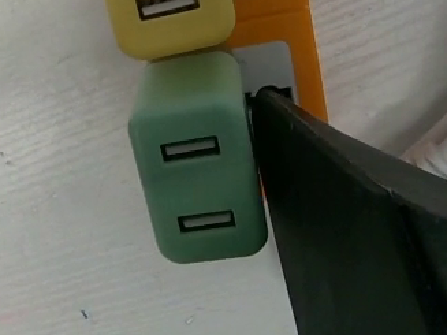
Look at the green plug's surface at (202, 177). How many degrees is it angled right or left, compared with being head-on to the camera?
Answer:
Right by 2 degrees
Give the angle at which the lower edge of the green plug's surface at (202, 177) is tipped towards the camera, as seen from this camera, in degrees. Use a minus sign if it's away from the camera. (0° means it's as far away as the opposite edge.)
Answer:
-28
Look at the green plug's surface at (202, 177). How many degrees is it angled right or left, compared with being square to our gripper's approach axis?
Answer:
Left by 7 degrees
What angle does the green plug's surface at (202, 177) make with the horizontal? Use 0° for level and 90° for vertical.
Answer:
3 degrees
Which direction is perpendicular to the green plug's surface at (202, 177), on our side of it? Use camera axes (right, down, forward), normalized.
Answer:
[0.06, 0.46, -0.89]
